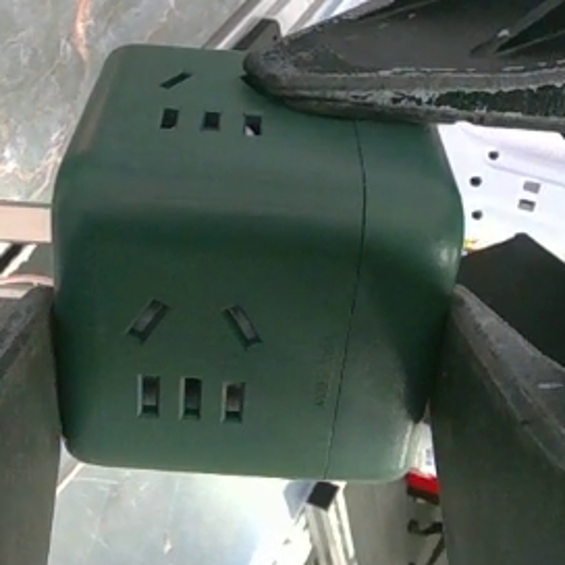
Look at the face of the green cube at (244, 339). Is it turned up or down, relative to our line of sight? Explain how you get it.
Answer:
Normal (right, down, forward): [0.00, 0.52, -0.85]
Result: down
